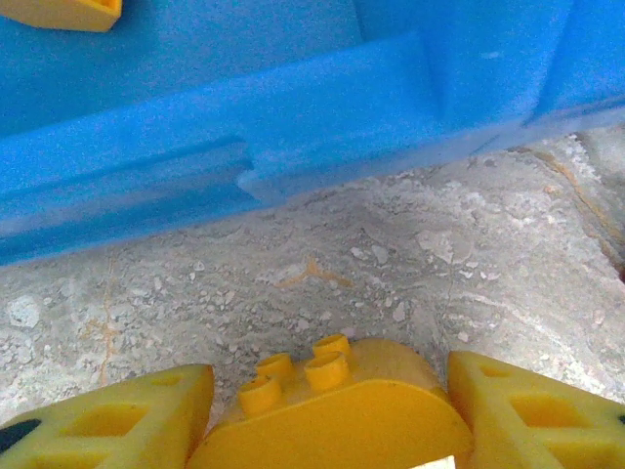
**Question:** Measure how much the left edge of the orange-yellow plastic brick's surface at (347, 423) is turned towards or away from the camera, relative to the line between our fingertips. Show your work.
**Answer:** Normal (right, down, forward): (-0.07, 0.03, -1.00)
Line between the fingertips: (1.00, 0.00, -0.03)
Result: away from the camera by 3 degrees

